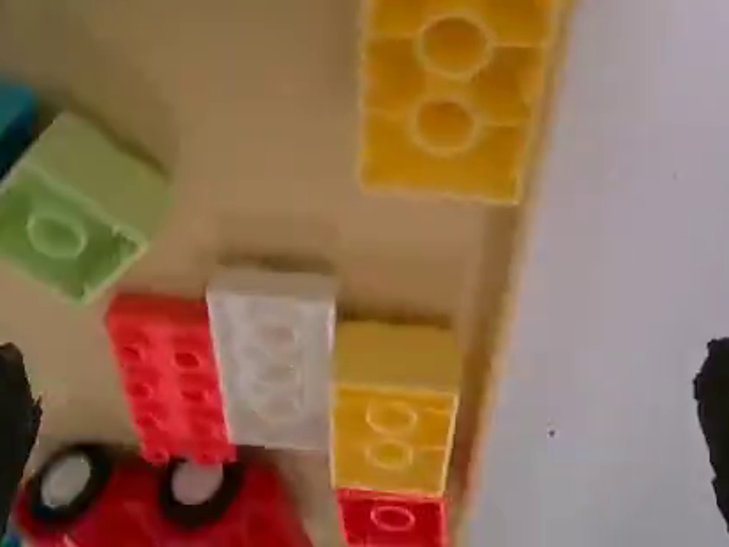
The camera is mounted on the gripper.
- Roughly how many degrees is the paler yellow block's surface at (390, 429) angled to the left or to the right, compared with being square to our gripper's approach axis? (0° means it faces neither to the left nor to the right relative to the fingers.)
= 7 degrees left
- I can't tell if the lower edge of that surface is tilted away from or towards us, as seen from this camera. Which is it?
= away
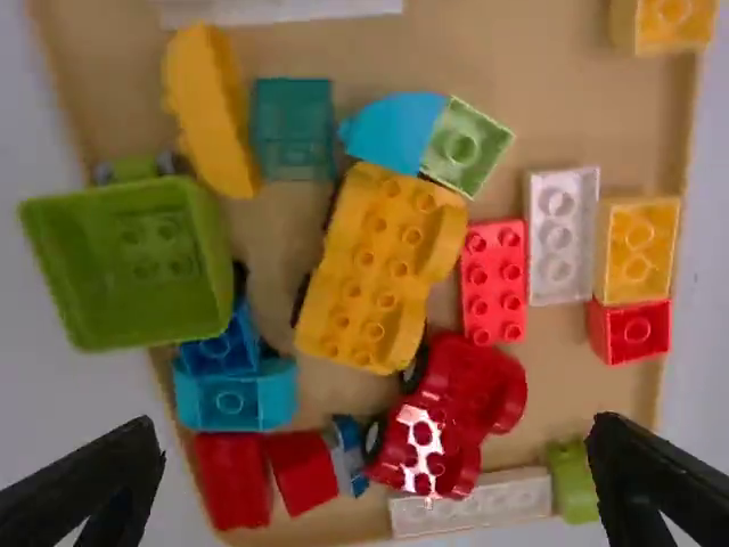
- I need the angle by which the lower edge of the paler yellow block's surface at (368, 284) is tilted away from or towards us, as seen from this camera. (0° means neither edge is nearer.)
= 19 degrees away
